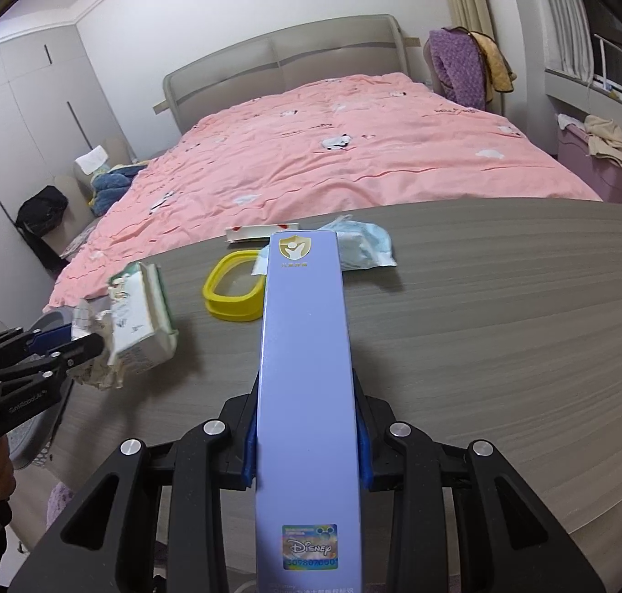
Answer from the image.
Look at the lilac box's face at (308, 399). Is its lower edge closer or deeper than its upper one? closer
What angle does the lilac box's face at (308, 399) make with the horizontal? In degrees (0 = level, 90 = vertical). 14 degrees
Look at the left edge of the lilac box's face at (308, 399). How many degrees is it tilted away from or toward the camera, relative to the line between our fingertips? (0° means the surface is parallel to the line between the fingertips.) 2 degrees away
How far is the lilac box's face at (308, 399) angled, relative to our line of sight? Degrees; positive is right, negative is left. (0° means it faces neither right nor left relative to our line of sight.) -2
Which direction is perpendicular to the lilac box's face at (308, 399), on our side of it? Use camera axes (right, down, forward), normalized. x=-0.03, y=-0.57, z=-0.82
